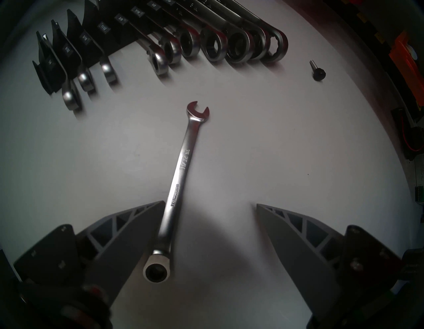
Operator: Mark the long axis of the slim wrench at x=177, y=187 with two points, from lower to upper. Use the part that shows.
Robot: x=153, y=282 and x=200, y=102
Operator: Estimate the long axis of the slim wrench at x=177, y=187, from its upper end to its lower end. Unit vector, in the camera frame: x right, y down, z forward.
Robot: x=-0.21, y=0.94, z=-0.25
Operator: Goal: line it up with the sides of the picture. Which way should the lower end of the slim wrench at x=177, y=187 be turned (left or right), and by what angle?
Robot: turn it right by 14°
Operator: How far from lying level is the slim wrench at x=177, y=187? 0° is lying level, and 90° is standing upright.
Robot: 1°
